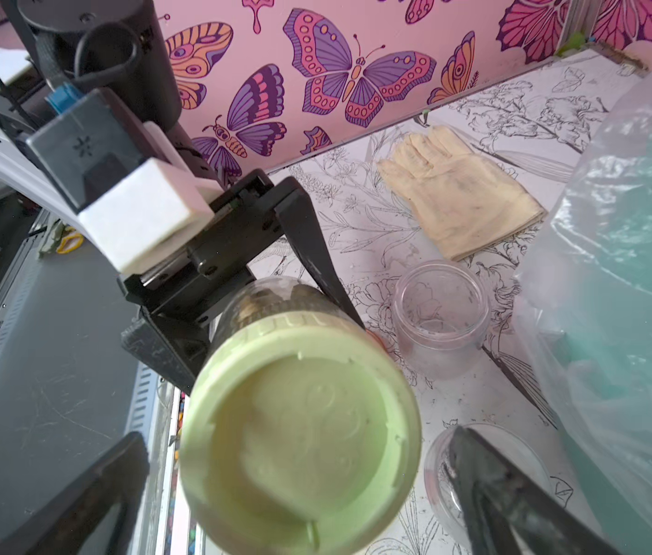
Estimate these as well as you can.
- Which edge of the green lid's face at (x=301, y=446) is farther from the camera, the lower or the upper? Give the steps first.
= Normal (right, down, forward): (0.16, 0.15, -0.97)
Result: lower
